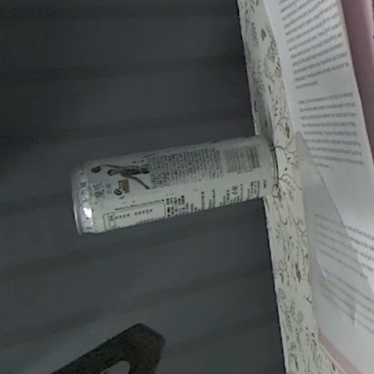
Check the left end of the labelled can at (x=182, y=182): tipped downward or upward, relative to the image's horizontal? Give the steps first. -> Ends: left (x=73, y=204); right (x=274, y=163)
Result: Downward.
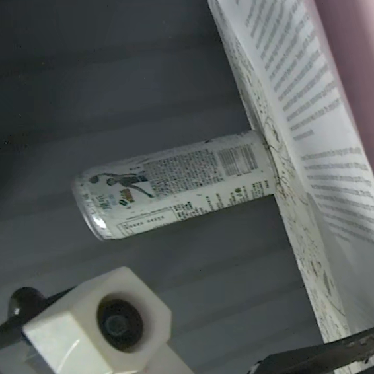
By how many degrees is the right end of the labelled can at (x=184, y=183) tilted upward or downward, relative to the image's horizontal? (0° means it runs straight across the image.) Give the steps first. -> Ends: right (x=271, y=158); left (x=81, y=212)
Result: Upward by 16 degrees.
